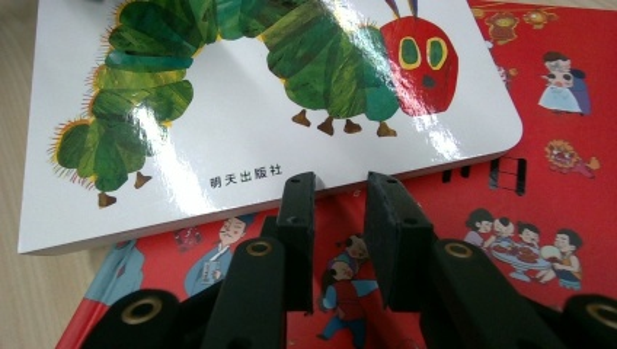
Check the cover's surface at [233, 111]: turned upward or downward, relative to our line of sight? up
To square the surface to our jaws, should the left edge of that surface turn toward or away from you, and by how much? turn it 4° toward me
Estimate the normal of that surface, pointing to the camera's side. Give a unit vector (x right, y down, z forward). [-0.06, -0.29, -0.95]
